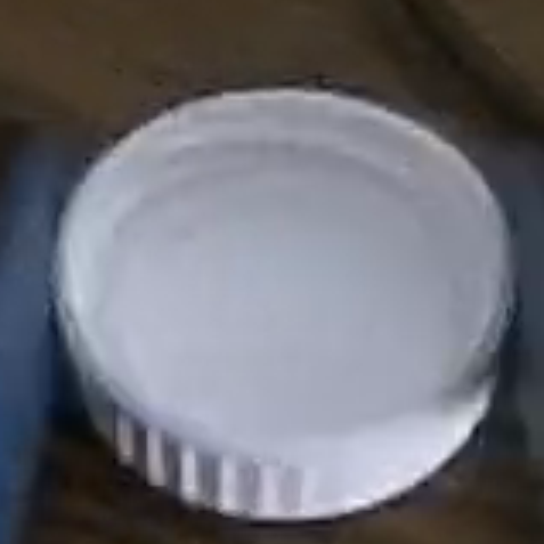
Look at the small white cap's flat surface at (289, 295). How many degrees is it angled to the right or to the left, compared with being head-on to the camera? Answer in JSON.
{"direction": "right", "degrees": 2}

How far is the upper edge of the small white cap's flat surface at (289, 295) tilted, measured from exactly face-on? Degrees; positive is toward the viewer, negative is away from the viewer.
-6

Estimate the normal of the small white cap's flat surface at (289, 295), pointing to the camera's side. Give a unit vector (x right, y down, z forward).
[0.03, -0.11, -0.99]

